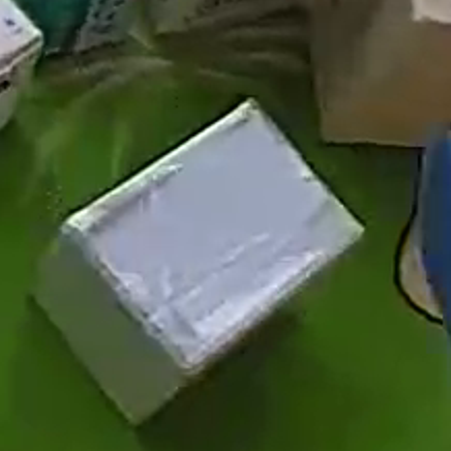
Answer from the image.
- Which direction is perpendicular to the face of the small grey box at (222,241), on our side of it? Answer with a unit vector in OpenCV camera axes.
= [0.31, -0.37, -0.88]
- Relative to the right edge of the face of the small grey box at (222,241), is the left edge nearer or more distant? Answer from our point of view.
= nearer
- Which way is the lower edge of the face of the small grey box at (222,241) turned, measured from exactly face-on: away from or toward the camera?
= toward
